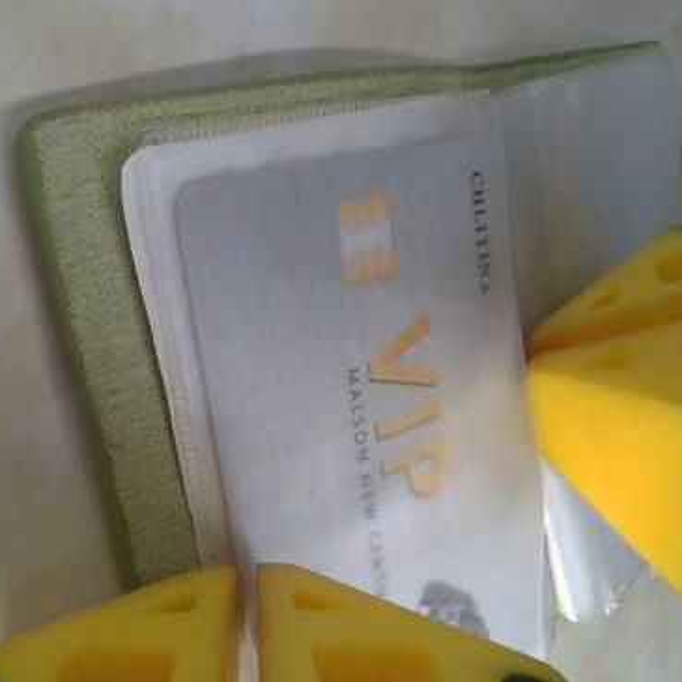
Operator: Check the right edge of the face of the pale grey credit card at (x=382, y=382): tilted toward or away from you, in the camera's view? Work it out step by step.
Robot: Normal (right, down, forward): [0.62, 0.07, -0.78]
Result: Away from me.
